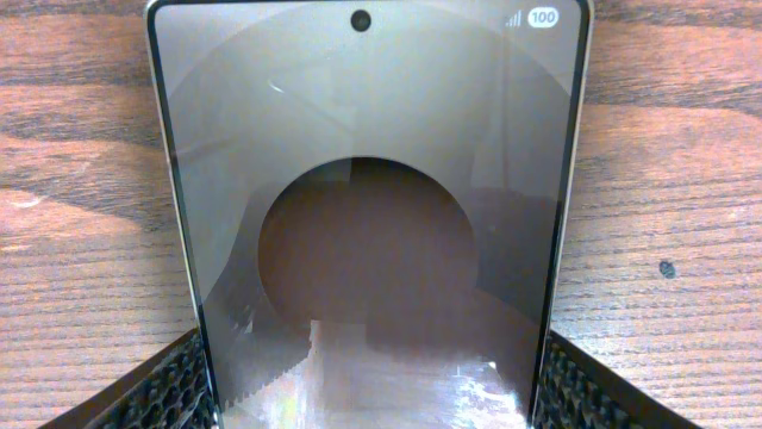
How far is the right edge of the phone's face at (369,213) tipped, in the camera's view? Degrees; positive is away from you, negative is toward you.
-2

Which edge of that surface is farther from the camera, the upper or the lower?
lower

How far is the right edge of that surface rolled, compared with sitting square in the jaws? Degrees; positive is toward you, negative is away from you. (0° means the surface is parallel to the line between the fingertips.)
0

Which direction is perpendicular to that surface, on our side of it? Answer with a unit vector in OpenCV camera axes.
(0.00, 0.32, -0.95)

